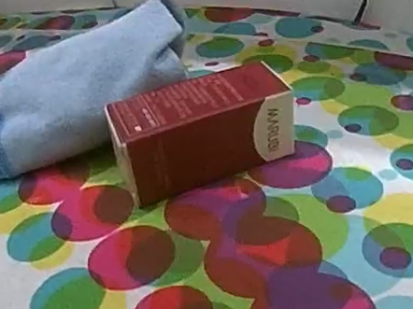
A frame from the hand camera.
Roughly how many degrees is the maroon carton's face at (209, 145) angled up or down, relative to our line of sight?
down by 32°
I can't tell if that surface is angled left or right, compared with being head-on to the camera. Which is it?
right
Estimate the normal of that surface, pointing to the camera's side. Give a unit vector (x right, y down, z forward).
[0.36, 0.50, -0.79]
